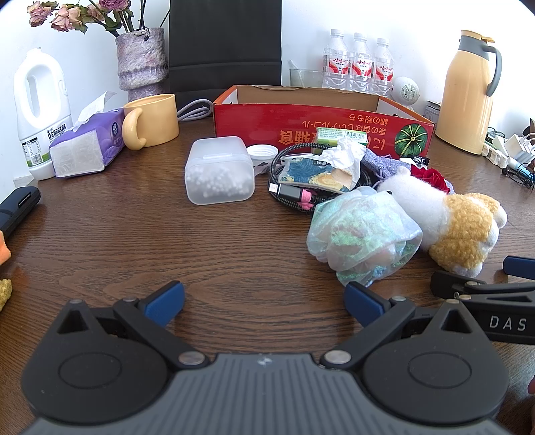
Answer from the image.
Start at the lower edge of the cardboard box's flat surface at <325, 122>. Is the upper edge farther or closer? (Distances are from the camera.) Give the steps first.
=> Normal (right, down, forward): (0.02, 0.63, -0.77)
Result: closer
